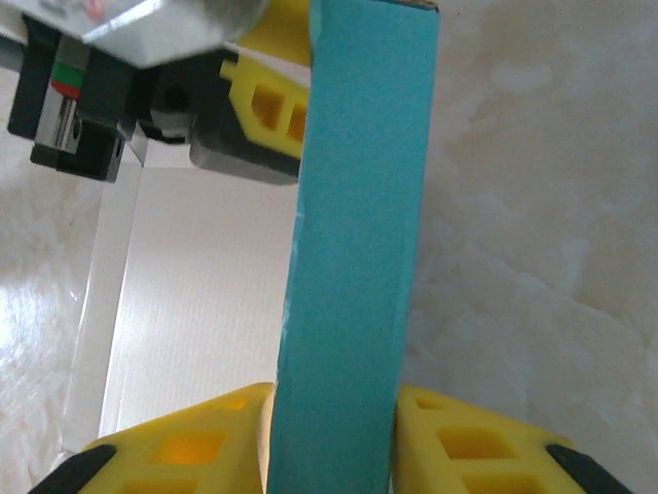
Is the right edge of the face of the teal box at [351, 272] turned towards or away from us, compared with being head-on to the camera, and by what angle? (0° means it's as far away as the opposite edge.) 6° away
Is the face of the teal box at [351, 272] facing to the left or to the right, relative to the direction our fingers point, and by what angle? 3° right
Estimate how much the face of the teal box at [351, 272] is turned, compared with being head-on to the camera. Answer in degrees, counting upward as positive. 1
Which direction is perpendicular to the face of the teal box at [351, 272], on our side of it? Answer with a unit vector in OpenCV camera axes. (0.04, -0.09, -1.00)
